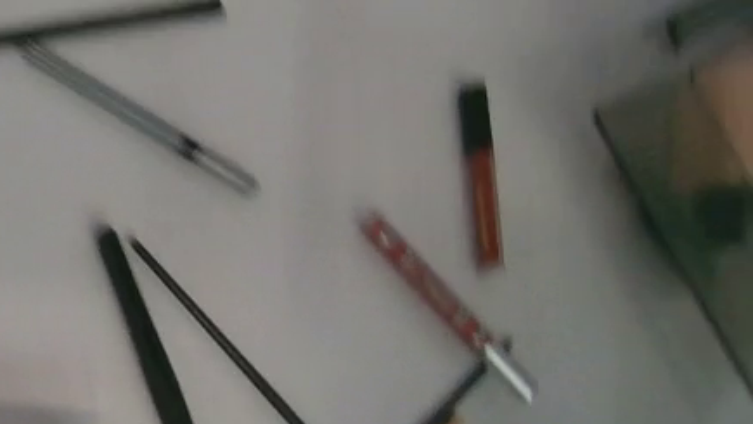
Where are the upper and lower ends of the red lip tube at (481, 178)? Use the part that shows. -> (470, 83) and (491, 268)
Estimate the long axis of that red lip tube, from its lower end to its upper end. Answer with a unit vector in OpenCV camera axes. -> x=-0.15, y=-0.97, z=0.20
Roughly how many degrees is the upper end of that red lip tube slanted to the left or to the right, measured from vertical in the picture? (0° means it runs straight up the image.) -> To the left by 6°.
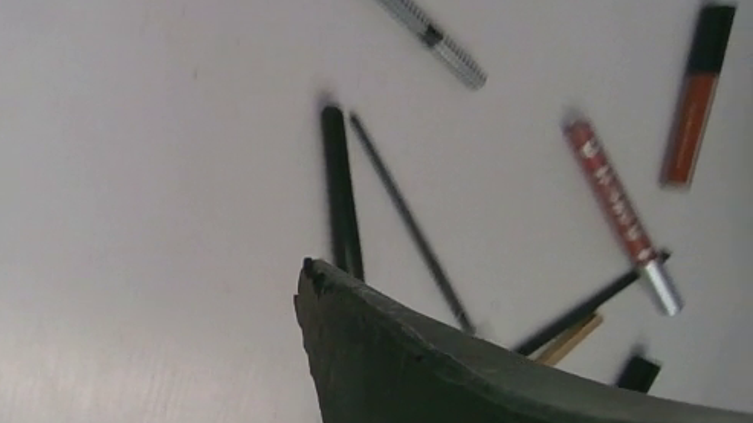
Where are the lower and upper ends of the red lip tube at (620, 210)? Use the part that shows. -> (676, 314) and (569, 114)
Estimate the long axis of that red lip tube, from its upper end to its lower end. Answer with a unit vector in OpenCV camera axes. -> x=0.46, y=0.77, z=0.44
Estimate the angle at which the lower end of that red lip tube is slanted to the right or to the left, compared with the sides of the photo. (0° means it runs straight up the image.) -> To the right by 28°.
